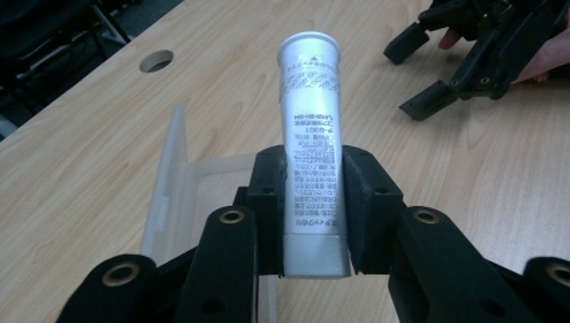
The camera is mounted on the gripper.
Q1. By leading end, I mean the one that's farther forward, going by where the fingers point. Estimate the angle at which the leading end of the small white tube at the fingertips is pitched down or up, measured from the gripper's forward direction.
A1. up by 49 deg

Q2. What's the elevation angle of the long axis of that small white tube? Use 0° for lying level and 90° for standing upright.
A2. 13 deg

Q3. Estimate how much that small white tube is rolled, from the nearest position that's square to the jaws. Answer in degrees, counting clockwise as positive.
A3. -1

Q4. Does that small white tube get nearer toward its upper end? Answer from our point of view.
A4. no

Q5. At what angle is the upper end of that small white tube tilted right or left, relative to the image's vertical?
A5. left by 3 deg

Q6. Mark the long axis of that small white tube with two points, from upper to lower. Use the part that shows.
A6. (308, 32) and (319, 276)

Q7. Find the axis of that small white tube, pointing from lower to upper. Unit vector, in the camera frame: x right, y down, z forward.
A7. (-0.01, -0.93, 0.37)

